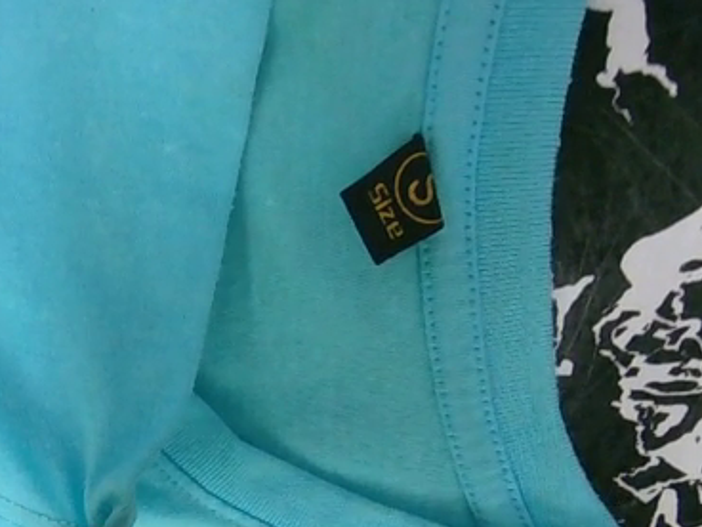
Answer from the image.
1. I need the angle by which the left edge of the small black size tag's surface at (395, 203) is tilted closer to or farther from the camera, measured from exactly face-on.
farther from the camera by 3 degrees
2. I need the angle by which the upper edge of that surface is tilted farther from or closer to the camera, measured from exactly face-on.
closer to the camera by 6 degrees
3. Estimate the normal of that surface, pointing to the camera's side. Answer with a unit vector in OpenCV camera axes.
x=-0.09, y=0.17, z=-0.98
